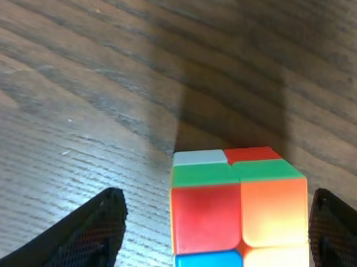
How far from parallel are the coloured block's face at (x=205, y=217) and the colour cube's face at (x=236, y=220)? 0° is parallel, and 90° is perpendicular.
0 degrees
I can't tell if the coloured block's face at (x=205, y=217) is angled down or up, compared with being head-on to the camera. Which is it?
down
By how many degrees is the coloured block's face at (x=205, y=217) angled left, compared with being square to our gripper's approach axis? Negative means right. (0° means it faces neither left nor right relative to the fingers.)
-7
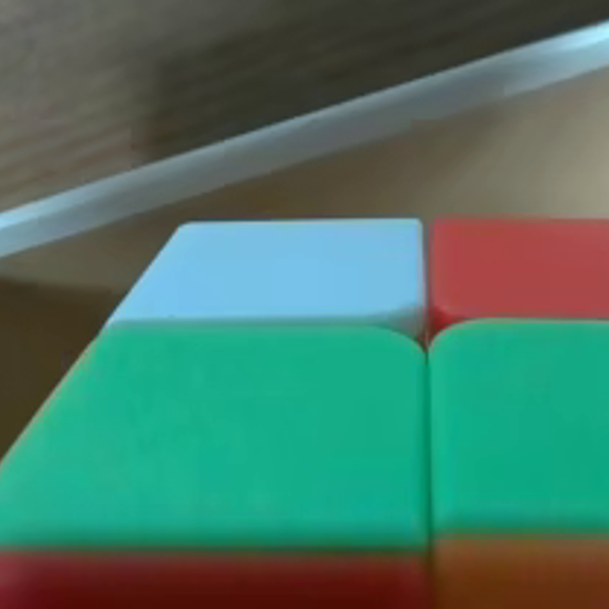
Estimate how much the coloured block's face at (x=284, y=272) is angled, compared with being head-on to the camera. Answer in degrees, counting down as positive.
-64
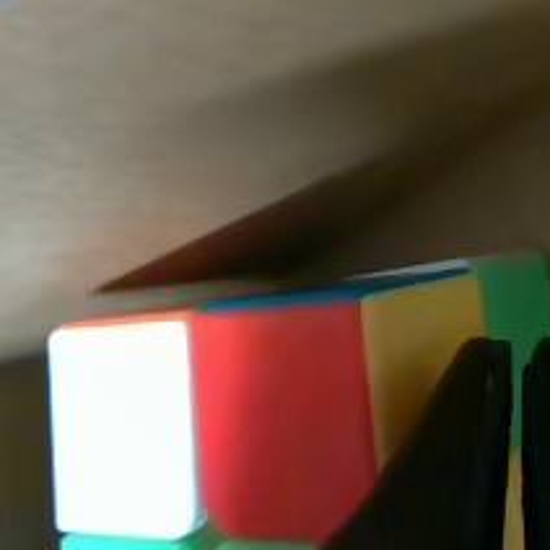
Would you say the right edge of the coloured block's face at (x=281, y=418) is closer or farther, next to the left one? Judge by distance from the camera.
closer
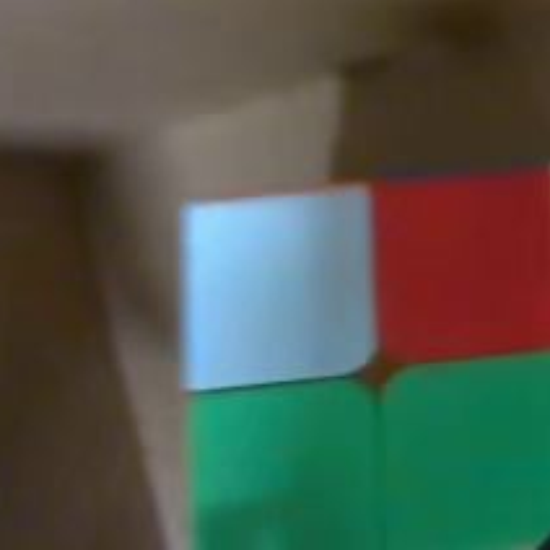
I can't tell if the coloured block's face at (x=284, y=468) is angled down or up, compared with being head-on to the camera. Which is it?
down
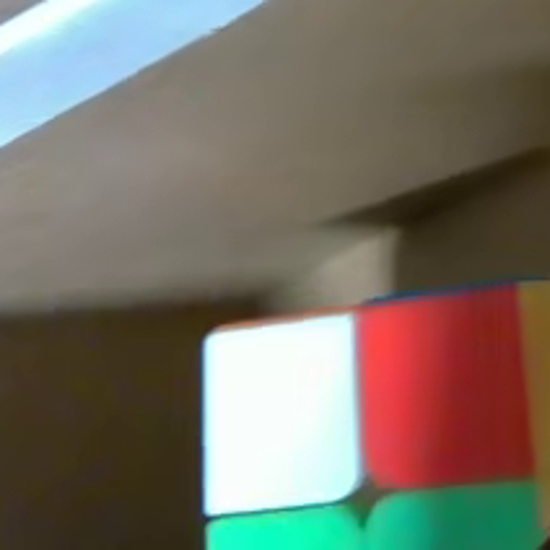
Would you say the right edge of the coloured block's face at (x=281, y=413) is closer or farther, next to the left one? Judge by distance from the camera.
closer
